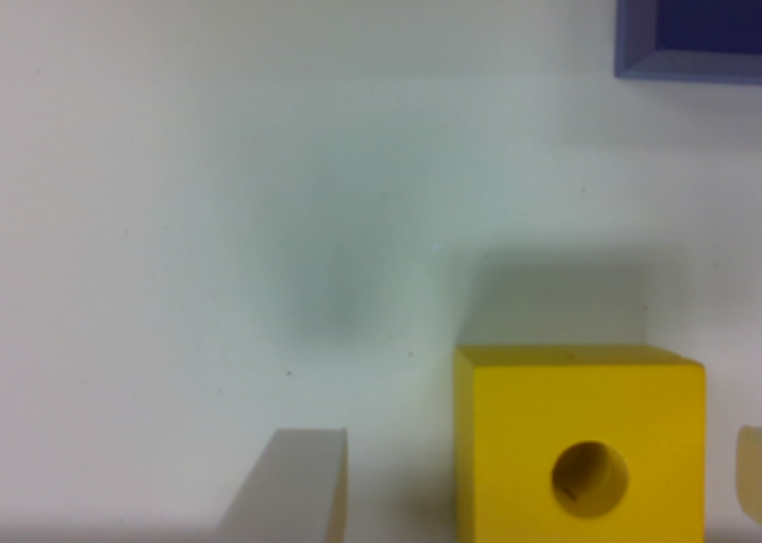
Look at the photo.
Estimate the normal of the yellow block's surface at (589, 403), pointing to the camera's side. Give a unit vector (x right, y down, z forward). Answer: (0.02, 0.03, -1.00)
